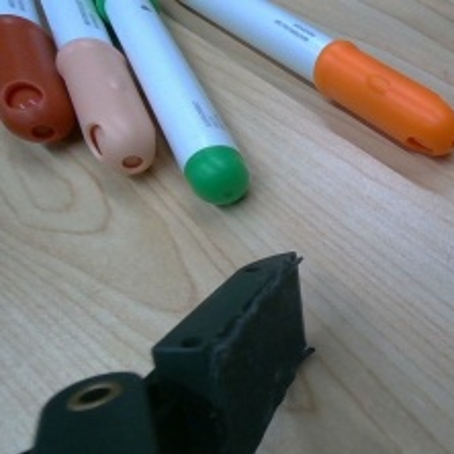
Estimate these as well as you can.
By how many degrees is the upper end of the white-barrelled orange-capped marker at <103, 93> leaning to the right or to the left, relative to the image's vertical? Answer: 19° to the left
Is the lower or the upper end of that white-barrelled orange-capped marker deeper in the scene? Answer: the upper end
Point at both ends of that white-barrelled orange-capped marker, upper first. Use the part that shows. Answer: <71, 0> and <129, 174>
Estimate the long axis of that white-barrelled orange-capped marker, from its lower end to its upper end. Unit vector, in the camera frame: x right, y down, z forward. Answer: x=-0.29, y=-0.77, z=0.57
